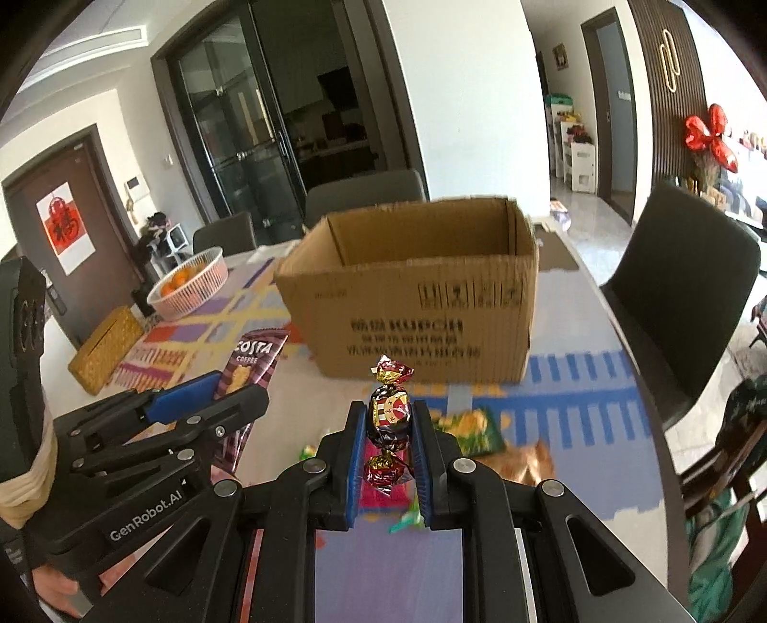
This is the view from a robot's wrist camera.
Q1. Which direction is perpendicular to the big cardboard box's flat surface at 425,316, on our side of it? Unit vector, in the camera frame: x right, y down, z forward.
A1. (-0.23, 0.65, -0.72)

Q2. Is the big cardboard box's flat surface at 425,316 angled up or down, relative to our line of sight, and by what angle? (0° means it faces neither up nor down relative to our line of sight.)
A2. 42 degrees down

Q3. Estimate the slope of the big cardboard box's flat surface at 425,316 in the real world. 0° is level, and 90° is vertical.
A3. 88 degrees

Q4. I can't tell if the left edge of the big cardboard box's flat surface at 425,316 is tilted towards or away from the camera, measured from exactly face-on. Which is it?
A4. Away

